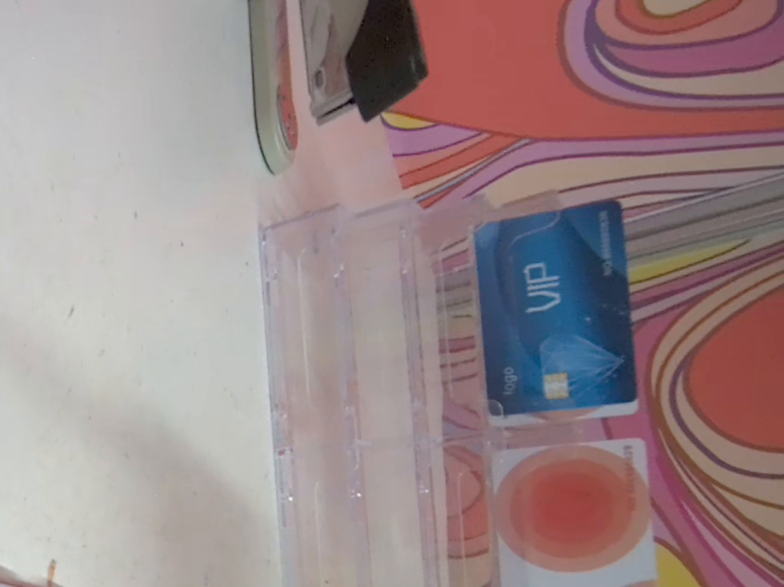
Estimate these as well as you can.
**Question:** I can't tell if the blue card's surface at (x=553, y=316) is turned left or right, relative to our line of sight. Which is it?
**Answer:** right

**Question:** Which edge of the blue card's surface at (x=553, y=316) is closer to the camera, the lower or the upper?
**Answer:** the lower edge

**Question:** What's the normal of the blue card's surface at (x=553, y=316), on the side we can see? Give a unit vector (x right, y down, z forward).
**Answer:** [0.33, -0.32, -0.89]

